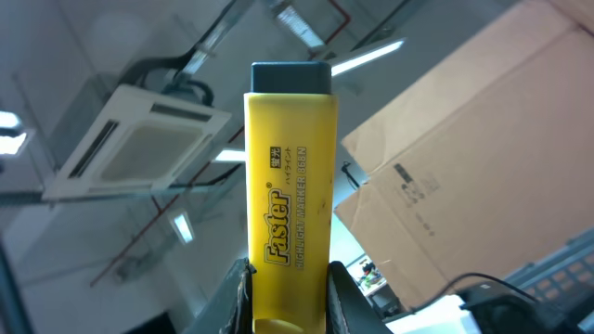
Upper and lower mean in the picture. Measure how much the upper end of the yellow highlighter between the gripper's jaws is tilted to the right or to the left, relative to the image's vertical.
1 degree left
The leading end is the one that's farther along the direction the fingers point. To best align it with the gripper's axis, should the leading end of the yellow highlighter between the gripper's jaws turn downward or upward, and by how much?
Turn it 73 degrees down
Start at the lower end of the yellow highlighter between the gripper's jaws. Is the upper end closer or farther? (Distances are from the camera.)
Closer
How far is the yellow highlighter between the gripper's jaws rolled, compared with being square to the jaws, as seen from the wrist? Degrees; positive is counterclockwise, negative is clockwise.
1
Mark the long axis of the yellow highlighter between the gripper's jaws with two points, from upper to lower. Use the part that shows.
(289, 62) and (294, 333)
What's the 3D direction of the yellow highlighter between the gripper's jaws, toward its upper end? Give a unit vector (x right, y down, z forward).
[-0.02, -0.99, -0.14]
